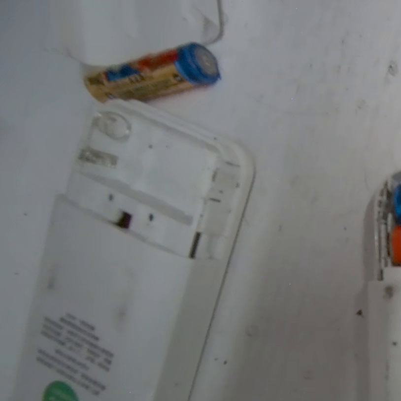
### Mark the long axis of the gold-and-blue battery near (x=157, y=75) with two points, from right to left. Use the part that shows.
(x=216, y=59) and (x=90, y=94)

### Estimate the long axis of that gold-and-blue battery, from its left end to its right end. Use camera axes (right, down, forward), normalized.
x=0.68, y=-0.22, z=-0.70

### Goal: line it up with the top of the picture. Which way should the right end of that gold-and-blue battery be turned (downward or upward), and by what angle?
Turn it 15° downward

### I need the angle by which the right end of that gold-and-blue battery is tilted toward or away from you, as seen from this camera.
43° toward me

